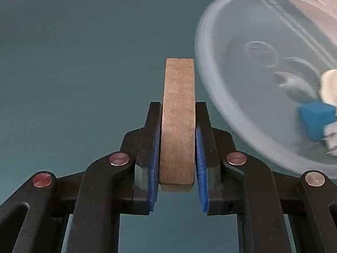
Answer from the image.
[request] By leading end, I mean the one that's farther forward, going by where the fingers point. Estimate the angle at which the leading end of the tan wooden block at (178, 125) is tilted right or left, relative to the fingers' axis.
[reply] 2° right
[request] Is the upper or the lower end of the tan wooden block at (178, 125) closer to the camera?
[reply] lower
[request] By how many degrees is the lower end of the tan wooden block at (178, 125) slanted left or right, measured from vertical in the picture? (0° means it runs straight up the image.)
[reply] 2° left
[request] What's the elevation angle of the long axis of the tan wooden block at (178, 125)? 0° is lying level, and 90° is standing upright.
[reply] 2°
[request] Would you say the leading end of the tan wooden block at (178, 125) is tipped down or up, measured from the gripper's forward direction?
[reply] up
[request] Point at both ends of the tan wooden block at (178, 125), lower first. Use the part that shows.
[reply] (176, 191) and (180, 58)
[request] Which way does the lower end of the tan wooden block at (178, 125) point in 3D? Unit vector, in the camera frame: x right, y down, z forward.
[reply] [-0.05, 0.92, -0.40]
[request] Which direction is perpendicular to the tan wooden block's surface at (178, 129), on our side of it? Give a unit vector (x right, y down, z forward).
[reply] [0.08, -0.39, -0.92]
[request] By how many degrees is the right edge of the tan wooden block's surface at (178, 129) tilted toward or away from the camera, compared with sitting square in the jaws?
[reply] 6° away
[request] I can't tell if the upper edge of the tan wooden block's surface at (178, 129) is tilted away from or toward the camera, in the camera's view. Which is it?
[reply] away
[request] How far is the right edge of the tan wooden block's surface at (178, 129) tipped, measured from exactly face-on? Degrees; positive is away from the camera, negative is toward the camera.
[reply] 7
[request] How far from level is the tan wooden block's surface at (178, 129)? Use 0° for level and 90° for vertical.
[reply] 2°
